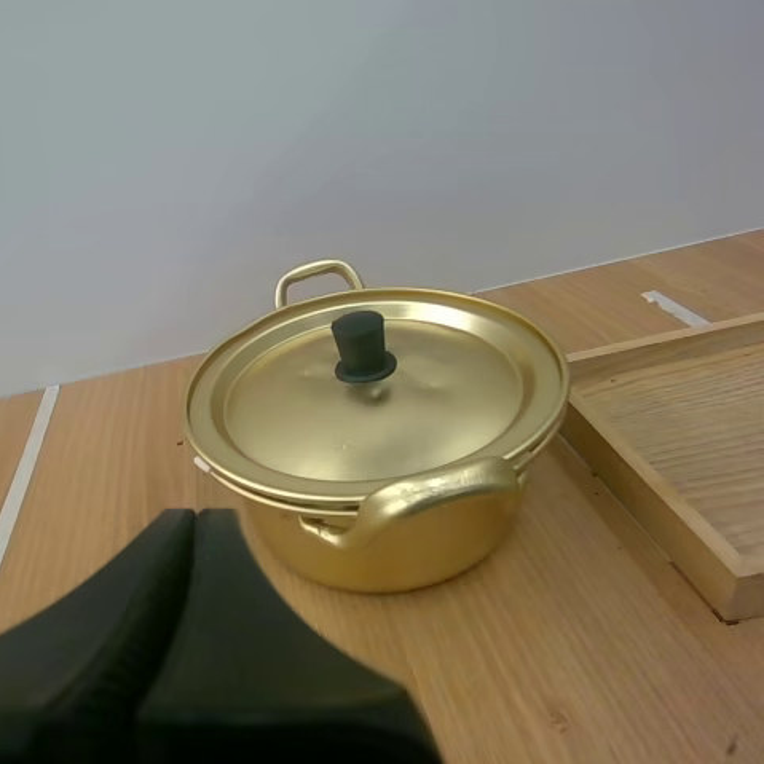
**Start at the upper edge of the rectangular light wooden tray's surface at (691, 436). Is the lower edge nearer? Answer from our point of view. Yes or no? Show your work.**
Normal (right, down, forward): x=-0.10, y=-0.84, z=-0.54
Result: Yes

